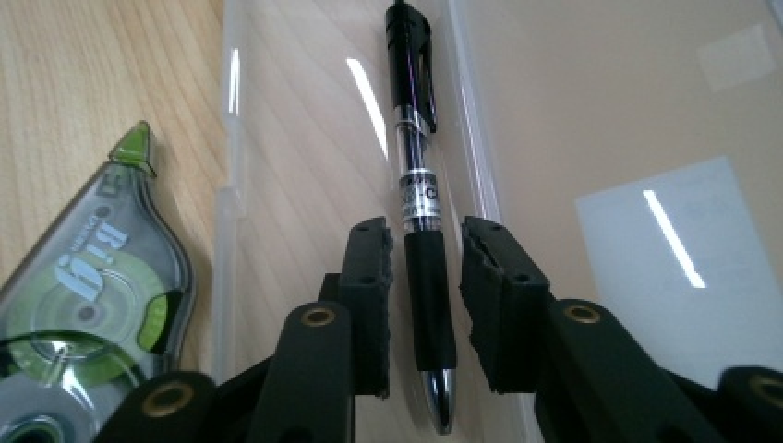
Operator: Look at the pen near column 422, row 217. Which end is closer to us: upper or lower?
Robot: lower
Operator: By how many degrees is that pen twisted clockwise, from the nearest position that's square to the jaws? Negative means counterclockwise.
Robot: -4
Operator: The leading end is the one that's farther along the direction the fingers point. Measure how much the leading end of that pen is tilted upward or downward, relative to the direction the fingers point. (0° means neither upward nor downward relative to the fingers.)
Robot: 54° up
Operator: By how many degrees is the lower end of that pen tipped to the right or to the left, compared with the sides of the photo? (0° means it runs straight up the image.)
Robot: 5° right
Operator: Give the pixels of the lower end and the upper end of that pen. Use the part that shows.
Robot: column 440, row 434 and column 404, row 0
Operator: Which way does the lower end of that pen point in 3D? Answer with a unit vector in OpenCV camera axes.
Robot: [0.06, 0.95, -0.30]
